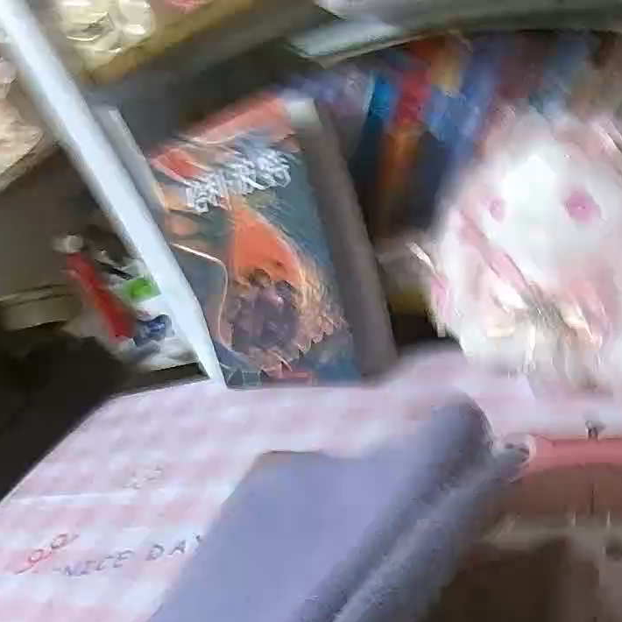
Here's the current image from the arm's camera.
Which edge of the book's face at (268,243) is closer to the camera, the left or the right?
Right.

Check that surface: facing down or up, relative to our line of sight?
Down.

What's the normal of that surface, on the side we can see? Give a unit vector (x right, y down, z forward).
[-0.64, 0.27, -0.72]

